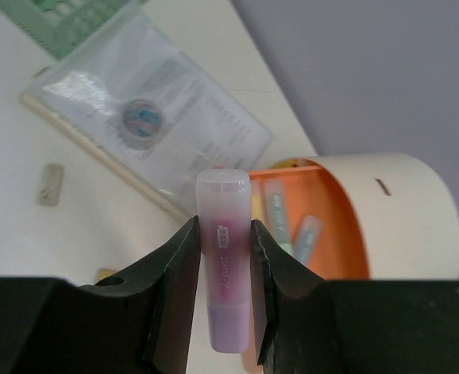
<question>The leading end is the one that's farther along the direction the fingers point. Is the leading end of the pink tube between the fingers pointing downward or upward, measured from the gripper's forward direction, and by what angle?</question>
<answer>61° up</answer>
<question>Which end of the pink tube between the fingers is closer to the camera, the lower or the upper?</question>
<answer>upper</answer>
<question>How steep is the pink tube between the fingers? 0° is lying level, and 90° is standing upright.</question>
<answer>29°</answer>
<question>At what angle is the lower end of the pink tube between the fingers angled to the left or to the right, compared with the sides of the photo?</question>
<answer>1° right</answer>
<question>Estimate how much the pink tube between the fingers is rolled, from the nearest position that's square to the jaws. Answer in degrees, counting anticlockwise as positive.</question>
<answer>1</answer>
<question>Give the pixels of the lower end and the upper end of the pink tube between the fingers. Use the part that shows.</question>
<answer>[229, 353] and [224, 169]</answer>
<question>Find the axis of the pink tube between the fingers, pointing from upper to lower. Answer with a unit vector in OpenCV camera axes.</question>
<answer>[0.02, 0.93, 0.36]</answer>
